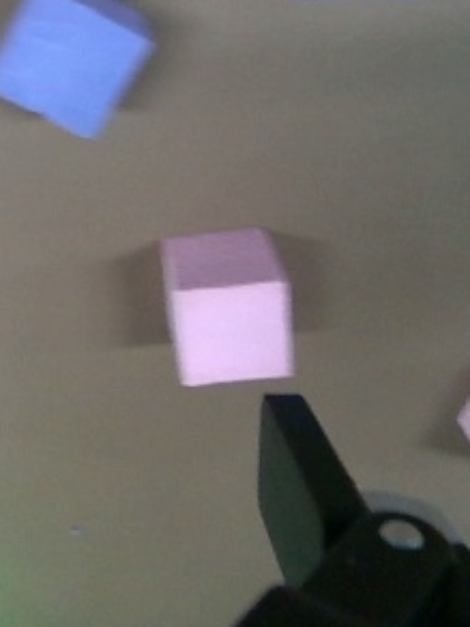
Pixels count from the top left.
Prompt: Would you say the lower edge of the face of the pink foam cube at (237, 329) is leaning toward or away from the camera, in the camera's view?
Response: away

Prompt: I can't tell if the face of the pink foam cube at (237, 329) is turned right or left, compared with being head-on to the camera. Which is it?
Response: right

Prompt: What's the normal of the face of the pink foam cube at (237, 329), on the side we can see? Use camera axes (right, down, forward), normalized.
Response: [0.16, 0.55, -0.82]

